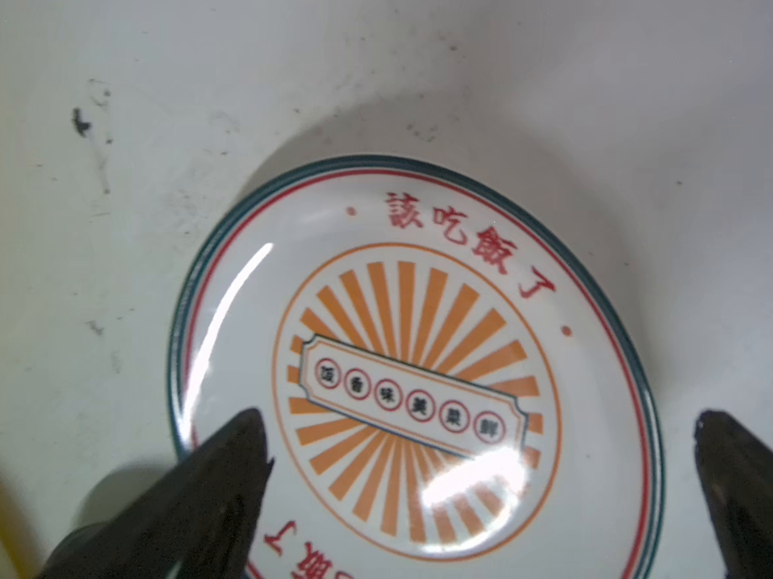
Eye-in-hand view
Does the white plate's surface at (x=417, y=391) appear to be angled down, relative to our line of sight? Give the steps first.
Normal (right, down, forward): [-0.45, 0.30, -0.84]
Result: yes
